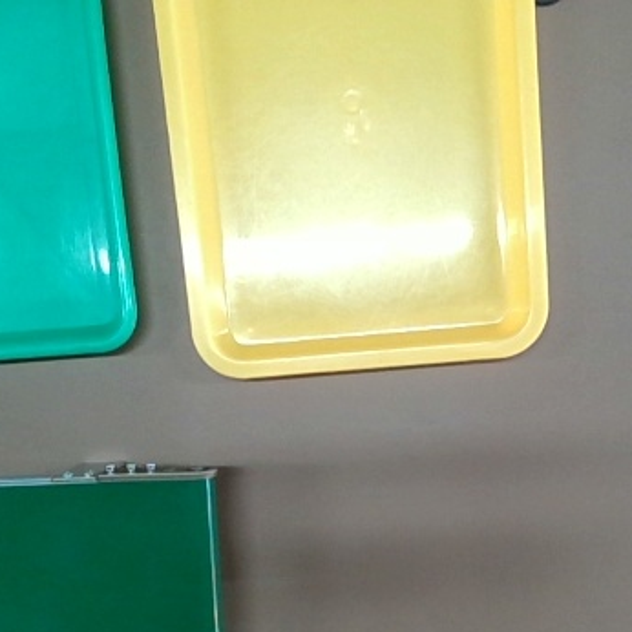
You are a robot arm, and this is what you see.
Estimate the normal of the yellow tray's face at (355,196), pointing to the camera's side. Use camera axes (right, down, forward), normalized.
(-0.08, -0.01, -1.00)
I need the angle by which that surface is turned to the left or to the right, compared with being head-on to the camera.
1 degree left
